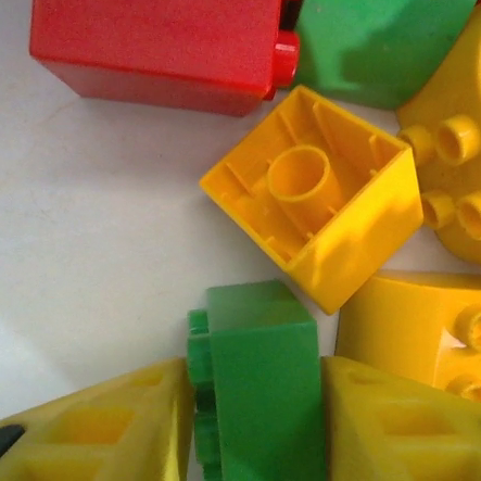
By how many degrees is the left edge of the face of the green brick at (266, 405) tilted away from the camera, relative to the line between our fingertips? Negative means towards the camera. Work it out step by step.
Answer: Normal (right, down, forward): x=0.04, y=0.13, z=-0.99
Line between the fingertips: x=1.00, y=-0.01, z=-0.03
Result: -4
